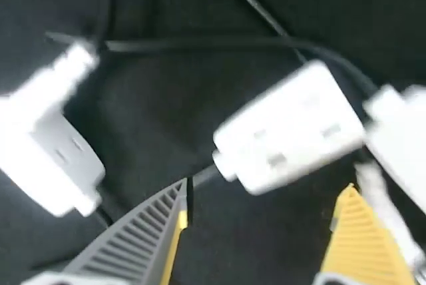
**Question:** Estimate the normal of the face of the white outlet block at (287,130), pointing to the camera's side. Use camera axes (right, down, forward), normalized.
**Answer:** [-0.20, 0.22, -0.95]

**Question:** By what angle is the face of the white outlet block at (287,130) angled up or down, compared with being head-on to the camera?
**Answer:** down by 11°

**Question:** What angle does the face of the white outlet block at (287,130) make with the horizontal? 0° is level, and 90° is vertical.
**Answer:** 8°

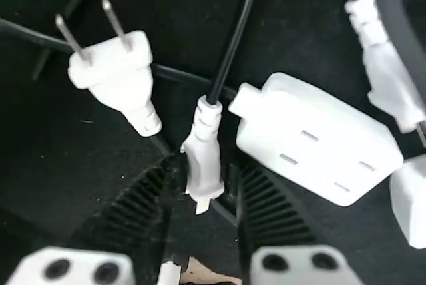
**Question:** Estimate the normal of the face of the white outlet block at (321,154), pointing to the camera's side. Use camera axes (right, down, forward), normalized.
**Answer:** [-0.18, 0.59, -0.79]

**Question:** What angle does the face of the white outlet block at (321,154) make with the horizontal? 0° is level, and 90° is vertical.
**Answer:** 9°

